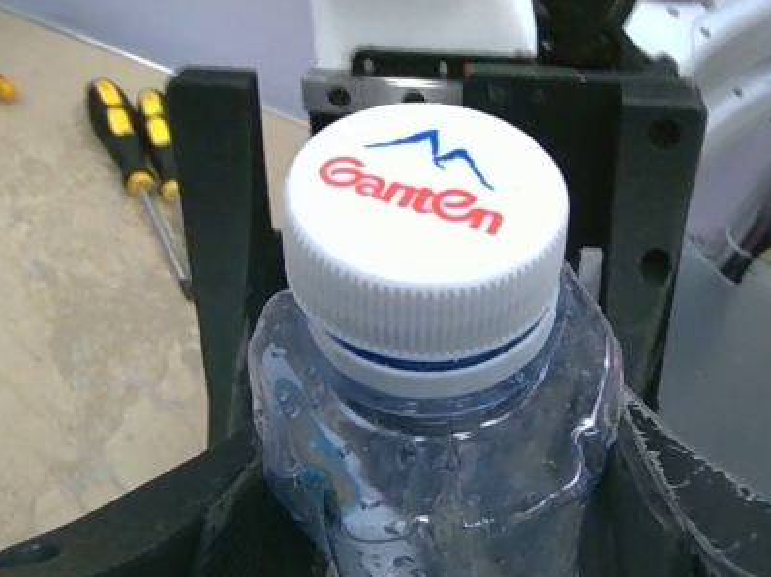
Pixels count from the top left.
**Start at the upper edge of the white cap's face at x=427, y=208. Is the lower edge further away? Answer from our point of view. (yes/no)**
no

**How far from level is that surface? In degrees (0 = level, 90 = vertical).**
19 degrees

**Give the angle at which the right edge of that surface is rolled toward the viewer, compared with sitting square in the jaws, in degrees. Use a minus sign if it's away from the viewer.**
-4

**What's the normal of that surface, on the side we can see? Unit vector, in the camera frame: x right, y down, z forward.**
[-0.03, -0.64, -0.77]

